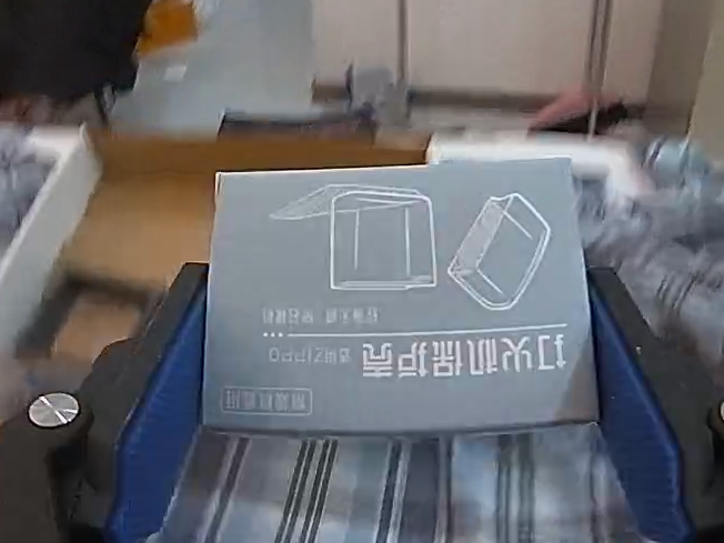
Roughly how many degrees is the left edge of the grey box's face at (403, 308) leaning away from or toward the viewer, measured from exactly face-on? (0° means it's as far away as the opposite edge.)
away by 1°
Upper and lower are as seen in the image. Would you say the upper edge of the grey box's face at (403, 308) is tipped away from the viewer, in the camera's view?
yes
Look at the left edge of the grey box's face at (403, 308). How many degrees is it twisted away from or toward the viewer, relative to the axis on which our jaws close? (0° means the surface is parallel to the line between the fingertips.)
away by 2°
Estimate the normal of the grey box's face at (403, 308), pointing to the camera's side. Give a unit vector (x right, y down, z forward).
[-0.08, -0.29, -0.95]
